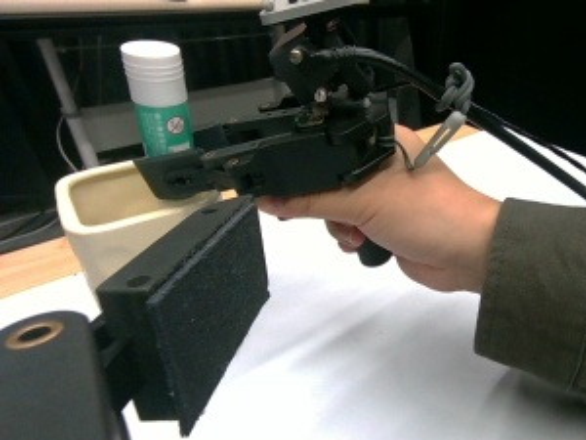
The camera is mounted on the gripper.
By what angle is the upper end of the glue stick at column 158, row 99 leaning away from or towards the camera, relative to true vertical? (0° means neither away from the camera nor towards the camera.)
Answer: 3 degrees away from the camera
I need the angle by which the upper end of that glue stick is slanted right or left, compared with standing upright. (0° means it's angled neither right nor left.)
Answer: 5 degrees right
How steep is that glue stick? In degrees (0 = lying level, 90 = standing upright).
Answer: 84 degrees
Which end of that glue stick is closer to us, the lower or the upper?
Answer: the upper end
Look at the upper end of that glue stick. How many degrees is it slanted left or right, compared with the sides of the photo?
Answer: 11 degrees left
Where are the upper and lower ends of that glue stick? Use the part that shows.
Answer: column 147, row 39 and column 168, row 154
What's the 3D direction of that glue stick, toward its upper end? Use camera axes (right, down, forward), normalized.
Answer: [-0.04, -0.89, -0.45]
